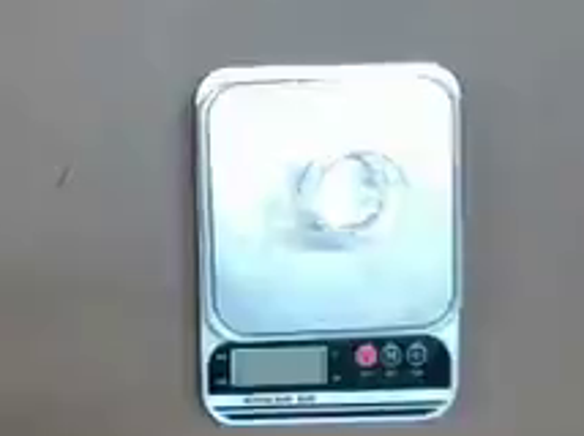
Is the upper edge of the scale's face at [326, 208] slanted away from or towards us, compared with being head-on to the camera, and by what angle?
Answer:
towards by 5°
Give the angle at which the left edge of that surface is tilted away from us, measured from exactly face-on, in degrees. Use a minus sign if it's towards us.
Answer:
-10
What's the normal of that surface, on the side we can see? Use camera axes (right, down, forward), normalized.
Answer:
[0.14, 0.10, -0.99]
